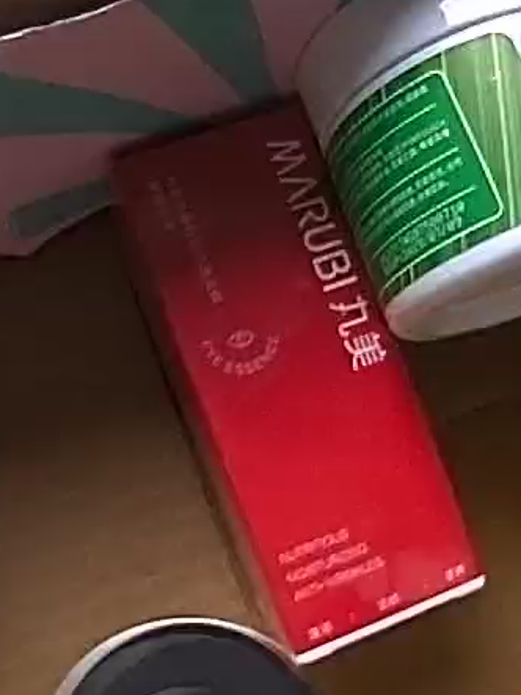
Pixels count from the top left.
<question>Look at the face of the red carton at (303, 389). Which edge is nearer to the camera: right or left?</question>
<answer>the left edge</answer>
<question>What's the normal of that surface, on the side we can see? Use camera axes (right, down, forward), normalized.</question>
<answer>(0.13, -0.15, -0.98)</answer>
